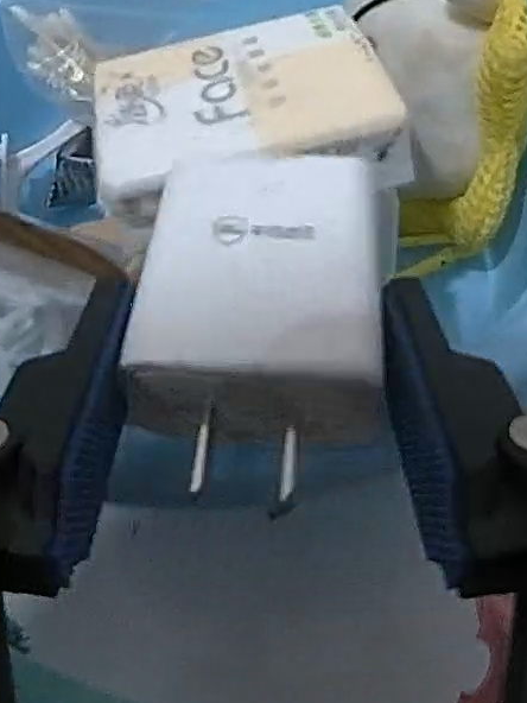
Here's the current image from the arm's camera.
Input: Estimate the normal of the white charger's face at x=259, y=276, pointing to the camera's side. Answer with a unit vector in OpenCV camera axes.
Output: [-0.04, -0.50, -0.86]
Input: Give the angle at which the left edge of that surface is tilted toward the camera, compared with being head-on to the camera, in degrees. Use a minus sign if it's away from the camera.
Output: -3
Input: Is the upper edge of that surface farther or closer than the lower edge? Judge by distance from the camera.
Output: farther
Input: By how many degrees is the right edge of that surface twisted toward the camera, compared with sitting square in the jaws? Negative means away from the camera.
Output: 3
